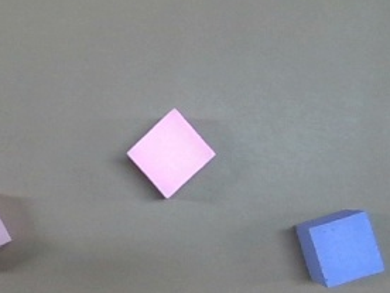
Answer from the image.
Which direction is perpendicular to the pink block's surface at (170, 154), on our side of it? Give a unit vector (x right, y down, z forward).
(0.02, -0.06, -1.00)
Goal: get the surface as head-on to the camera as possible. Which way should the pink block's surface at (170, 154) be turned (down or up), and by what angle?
turn it 3 deg down
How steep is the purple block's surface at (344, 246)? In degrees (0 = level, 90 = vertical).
3 deg
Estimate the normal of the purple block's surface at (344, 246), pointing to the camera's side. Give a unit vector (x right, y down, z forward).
(0.01, -0.09, -1.00)
